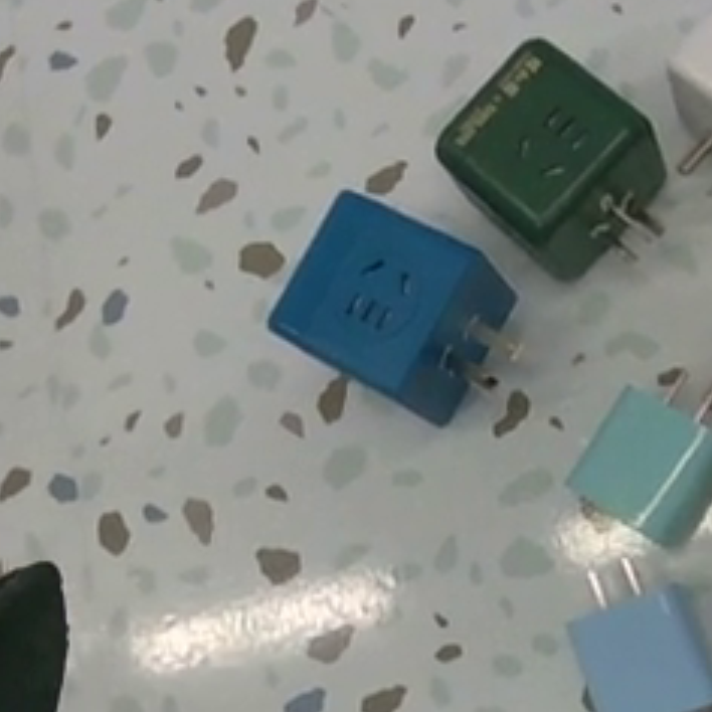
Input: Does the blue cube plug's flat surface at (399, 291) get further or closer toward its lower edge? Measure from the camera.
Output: Closer
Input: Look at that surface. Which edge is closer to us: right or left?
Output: The right edge
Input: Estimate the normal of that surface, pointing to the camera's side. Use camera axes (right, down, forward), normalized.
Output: (-0.35, -0.24, -0.90)
